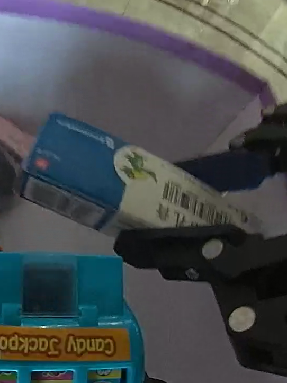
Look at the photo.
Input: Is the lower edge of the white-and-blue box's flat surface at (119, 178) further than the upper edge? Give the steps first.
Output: Normal (right, down, forward): (0.43, -0.44, -0.79)
Result: Nope
